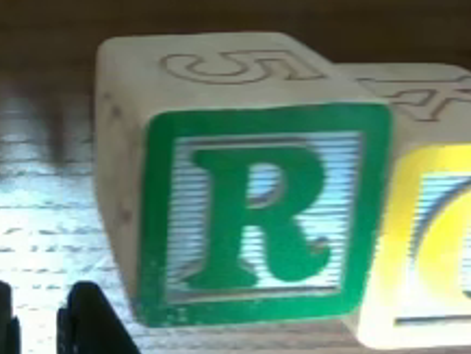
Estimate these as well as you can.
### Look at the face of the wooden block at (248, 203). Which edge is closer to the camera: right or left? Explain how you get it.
Normal (right, down, forward): [0.34, 0.43, -0.84]
Result: The left edge

